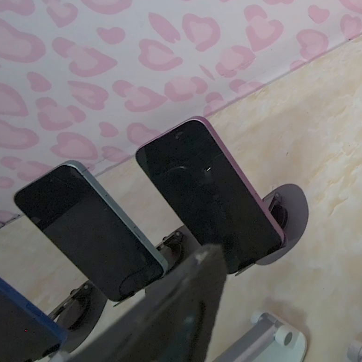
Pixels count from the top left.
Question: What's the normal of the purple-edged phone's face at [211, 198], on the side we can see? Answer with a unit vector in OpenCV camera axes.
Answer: [-0.39, 0.48, -0.79]

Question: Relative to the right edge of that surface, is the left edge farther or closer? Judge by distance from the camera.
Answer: farther

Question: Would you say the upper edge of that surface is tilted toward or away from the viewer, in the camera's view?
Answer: toward

